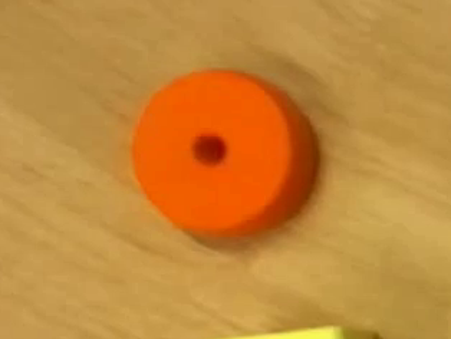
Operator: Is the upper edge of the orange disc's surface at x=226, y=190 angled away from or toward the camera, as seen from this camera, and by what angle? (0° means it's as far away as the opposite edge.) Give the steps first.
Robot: Normal (right, down, forward): x=-0.51, y=-0.13, z=-0.85
Result: Away from the camera by 7°.
